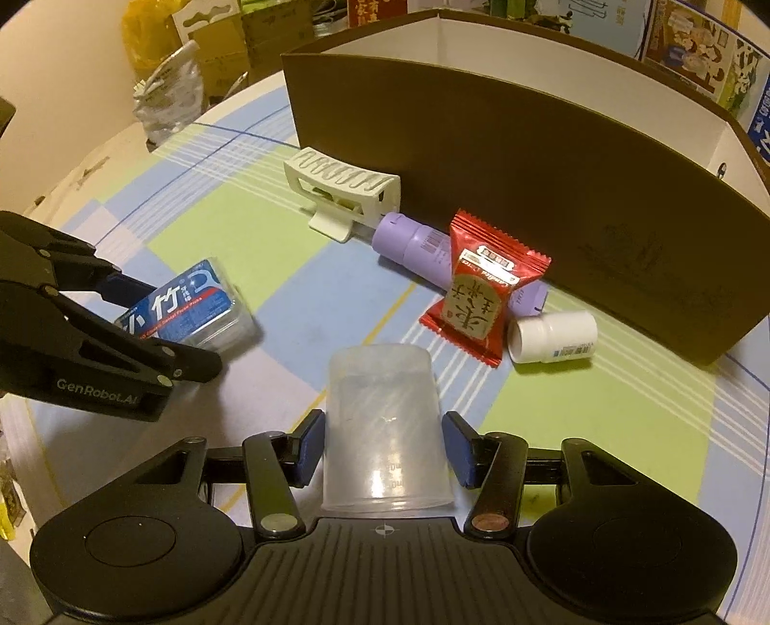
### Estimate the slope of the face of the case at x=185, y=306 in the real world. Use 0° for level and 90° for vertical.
1 deg.

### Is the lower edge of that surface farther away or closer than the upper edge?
Closer.

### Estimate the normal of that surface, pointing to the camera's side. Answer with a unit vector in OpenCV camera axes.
x=-0.03, y=-0.56, z=-0.83

